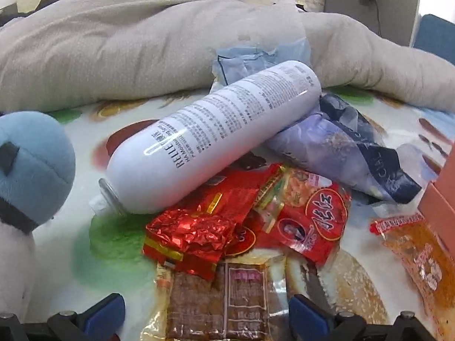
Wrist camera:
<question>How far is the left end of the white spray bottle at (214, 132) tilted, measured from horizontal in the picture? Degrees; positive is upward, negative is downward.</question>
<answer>-31</answer>
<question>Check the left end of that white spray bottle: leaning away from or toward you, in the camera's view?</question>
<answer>Toward</answer>
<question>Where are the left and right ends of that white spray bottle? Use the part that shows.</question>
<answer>(115, 196) and (317, 77)</answer>
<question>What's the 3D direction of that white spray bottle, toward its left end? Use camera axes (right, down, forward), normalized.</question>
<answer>(-0.72, 0.51, -0.47)</answer>
